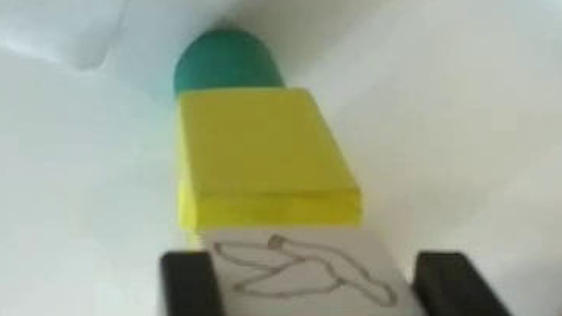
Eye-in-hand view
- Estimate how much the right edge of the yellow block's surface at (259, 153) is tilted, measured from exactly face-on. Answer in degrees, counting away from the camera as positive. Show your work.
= Normal (right, down, forward): x=0.01, y=-0.92, z=-0.40
Result: 1
